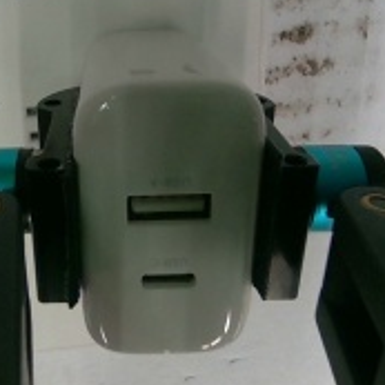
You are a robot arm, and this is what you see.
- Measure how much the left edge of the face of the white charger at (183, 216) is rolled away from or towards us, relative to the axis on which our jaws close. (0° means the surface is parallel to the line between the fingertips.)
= towards by 2 degrees
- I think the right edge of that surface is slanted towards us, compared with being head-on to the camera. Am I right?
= no
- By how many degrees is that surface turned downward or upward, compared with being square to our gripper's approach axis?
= down by 2 degrees
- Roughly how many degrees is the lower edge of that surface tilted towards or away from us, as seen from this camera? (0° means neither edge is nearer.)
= away by 31 degrees
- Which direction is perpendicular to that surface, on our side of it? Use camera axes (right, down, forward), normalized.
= [0.20, 0.46, -0.87]
